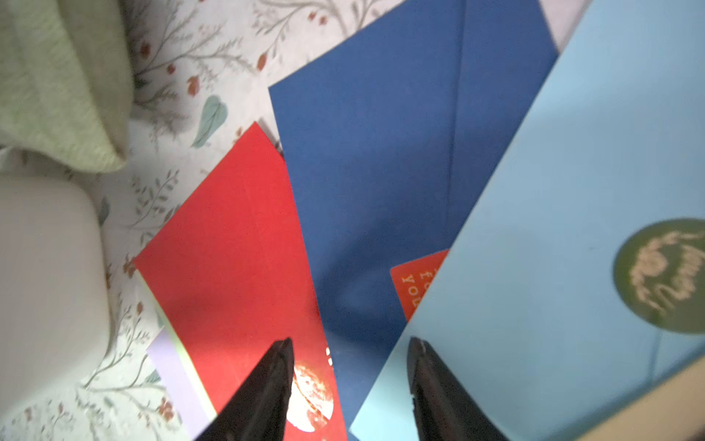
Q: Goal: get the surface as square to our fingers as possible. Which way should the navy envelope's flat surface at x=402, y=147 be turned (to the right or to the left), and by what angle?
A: turn it right by 24 degrees
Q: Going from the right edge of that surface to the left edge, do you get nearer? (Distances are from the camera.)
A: nope
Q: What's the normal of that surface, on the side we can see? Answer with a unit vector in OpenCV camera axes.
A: [-0.36, 0.05, -0.93]
